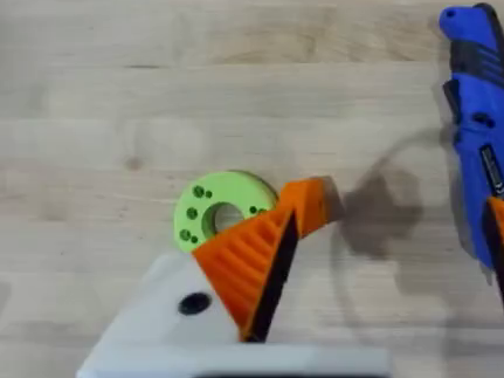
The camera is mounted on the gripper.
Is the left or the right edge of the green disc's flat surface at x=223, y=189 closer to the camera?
The right edge
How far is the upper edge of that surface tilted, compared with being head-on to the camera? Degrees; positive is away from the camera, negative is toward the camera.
-3
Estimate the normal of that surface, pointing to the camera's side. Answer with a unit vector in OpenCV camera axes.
[-0.36, 0.04, -0.93]
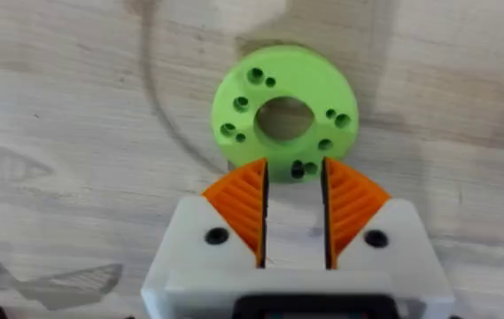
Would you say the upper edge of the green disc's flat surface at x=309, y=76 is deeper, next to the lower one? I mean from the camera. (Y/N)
N
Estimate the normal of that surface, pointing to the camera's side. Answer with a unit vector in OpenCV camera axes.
[-0.10, 0.51, -0.86]
